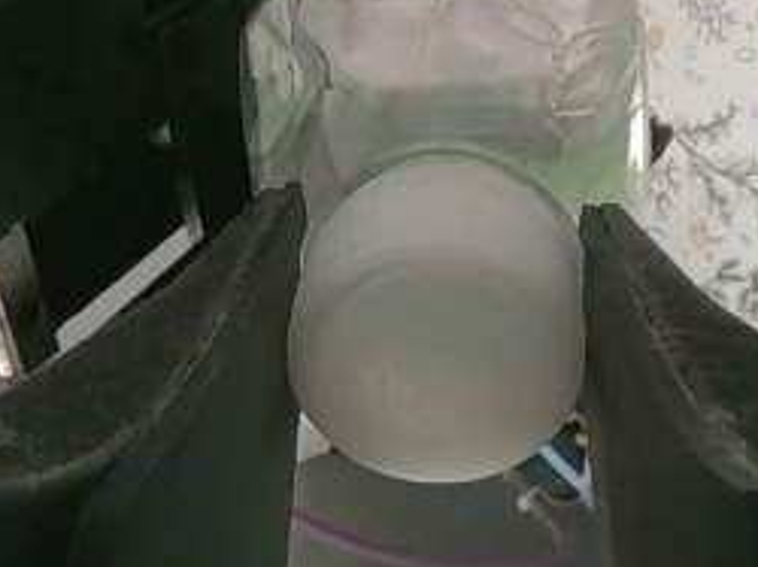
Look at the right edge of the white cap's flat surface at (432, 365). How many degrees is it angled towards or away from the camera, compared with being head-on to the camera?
4° towards
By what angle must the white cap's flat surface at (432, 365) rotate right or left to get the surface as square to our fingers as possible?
turn it 2° right
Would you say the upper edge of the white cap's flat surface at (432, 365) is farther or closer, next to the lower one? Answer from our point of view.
closer
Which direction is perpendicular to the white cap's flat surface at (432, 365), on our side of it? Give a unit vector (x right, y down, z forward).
x=-0.10, y=0.44, z=-0.89
